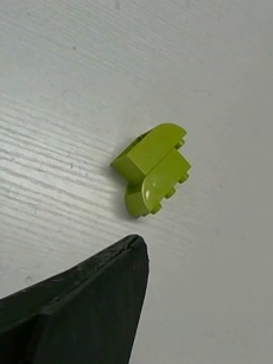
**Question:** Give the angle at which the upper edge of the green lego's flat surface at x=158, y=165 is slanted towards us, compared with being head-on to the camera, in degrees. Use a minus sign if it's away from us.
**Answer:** -11

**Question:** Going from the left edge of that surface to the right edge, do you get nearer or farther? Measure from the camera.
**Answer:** Farther

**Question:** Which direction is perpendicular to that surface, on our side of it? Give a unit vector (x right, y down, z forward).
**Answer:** [0.37, -0.14, -0.92]

